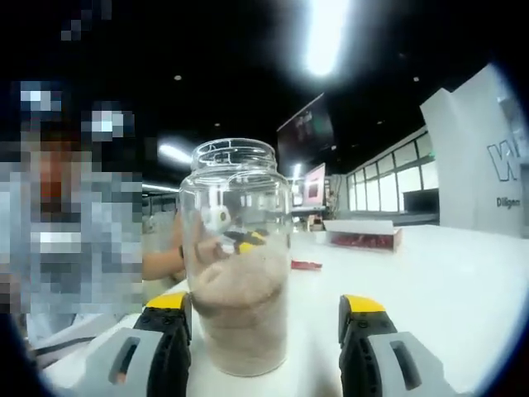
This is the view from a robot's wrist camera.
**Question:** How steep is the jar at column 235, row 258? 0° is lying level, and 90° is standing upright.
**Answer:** 89 degrees

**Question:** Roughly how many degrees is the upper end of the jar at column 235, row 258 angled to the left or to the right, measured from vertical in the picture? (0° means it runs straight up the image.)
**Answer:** Left by 3 degrees

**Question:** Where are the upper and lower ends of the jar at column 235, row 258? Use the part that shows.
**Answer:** column 234, row 138 and column 247, row 376

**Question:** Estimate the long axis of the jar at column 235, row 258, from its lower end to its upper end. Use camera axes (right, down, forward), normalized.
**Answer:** (-0.02, -1.00, 0.08)

